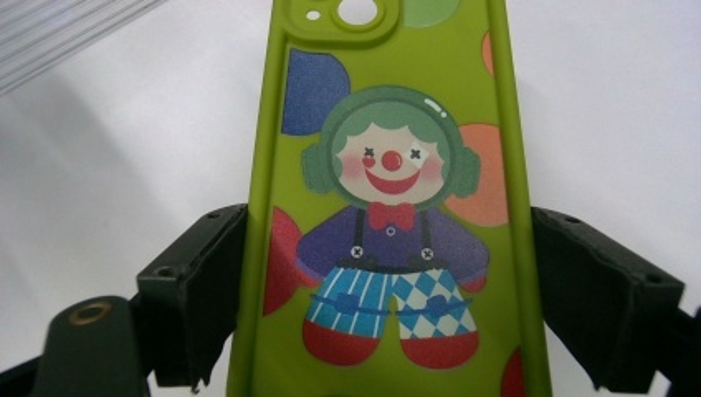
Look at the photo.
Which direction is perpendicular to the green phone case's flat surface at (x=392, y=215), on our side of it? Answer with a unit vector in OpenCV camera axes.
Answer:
(-0.02, -0.28, -0.96)
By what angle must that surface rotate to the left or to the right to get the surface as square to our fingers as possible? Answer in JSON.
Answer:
{"turn": "right", "degrees": 2}
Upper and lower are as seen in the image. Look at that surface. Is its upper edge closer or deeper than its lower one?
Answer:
Deeper
